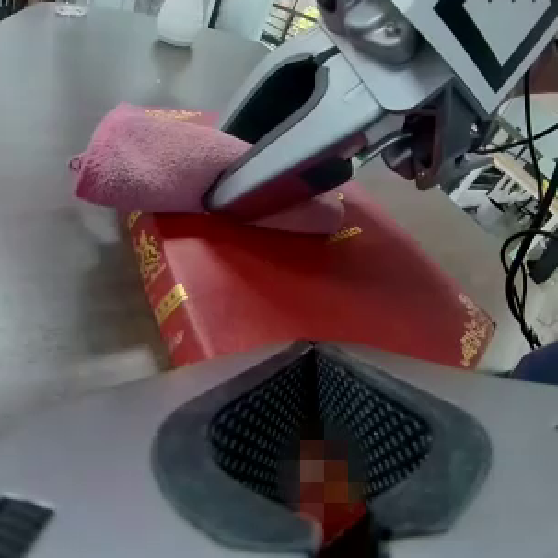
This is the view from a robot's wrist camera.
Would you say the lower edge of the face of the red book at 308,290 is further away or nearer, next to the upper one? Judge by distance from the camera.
Nearer.
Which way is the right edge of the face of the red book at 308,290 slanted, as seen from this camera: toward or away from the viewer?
Away from the viewer.
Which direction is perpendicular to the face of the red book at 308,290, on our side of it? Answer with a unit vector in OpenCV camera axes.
(0.29, -0.56, -0.77)
